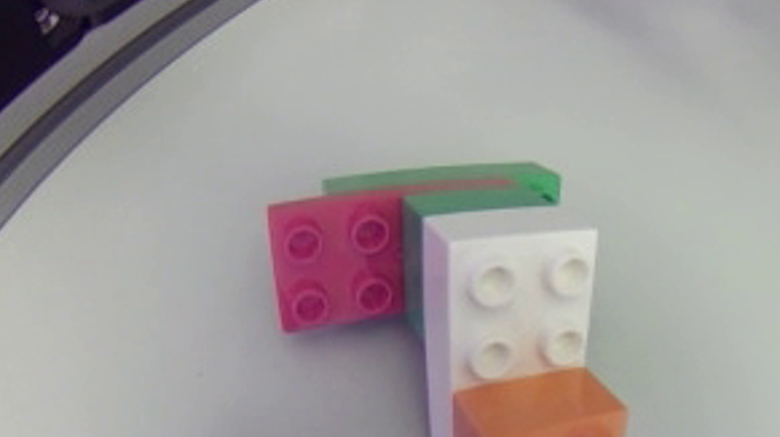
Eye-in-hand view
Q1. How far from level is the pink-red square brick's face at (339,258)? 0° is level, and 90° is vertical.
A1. 50°

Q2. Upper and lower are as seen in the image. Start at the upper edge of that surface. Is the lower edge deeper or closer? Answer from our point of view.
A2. deeper

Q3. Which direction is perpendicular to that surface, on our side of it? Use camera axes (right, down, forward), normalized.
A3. x=0.20, y=0.15, z=-0.97

